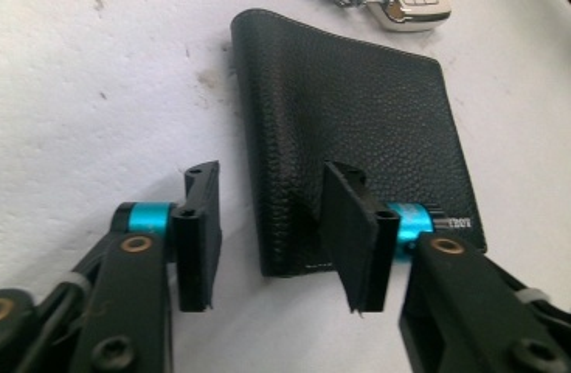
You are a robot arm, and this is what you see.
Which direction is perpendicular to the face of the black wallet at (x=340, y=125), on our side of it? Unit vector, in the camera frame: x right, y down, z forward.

[0.50, -0.26, -0.82]

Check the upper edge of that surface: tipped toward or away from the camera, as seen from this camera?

Away.

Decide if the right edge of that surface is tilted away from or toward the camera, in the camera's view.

Away.

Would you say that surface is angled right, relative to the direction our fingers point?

Yep.

